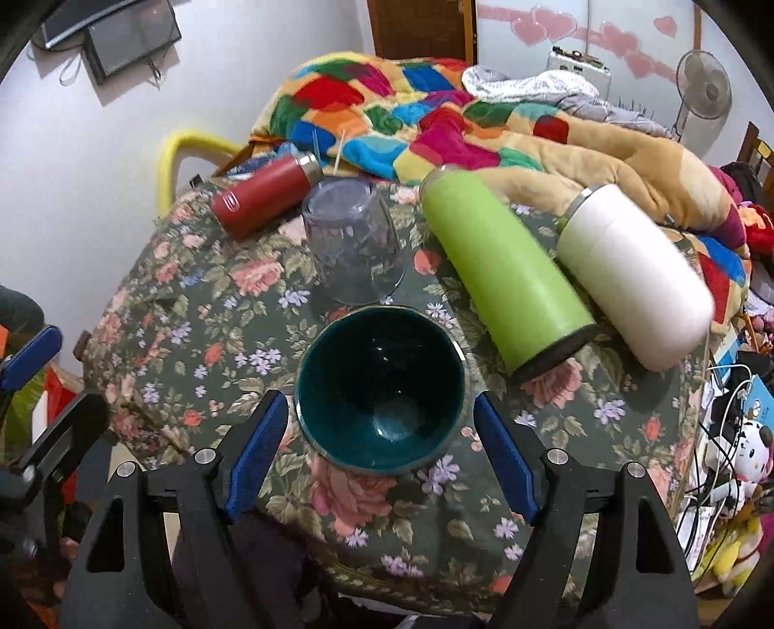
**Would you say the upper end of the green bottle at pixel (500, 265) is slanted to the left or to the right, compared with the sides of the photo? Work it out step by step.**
Ends: upper (429, 175); lower (560, 363)
Result: left

